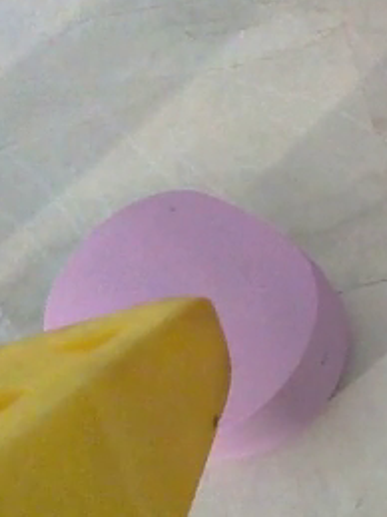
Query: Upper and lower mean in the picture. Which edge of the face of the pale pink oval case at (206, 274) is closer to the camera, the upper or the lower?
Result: Lower
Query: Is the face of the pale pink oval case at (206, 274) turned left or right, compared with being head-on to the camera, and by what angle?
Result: Left by 31 deg
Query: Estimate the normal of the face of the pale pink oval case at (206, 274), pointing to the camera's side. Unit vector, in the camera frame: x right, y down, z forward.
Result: (-0.49, -0.39, -0.78)
